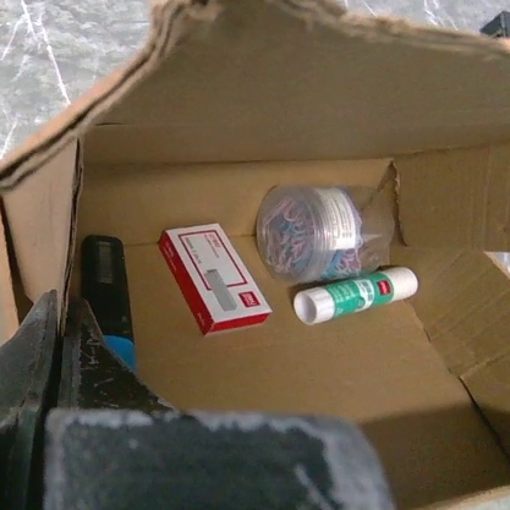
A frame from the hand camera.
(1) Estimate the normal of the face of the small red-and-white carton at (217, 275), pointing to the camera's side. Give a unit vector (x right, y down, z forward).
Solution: x=0.36, y=-0.60, z=-0.71
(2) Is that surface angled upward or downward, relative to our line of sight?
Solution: Upward
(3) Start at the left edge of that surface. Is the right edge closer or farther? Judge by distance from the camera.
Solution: Farther
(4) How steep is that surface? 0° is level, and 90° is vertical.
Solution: 15°
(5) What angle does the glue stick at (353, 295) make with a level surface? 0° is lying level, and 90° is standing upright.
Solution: 2°
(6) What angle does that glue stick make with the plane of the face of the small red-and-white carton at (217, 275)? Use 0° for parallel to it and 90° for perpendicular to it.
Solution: 1°
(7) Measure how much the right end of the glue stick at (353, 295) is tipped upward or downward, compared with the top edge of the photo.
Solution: 14° upward
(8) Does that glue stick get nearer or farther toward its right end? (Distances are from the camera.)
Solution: Farther
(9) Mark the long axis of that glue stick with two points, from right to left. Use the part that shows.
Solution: (417, 279) and (294, 310)
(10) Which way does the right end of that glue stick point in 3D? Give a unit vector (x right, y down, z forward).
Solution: x=0.82, y=-0.18, z=0.55
